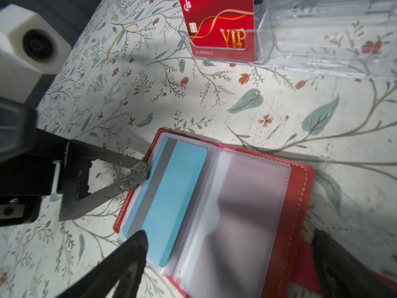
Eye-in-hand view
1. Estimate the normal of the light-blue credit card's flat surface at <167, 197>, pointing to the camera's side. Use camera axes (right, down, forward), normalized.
(-0.56, -0.32, -0.77)
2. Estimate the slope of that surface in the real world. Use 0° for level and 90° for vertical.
1 degree.
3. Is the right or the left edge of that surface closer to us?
Right.
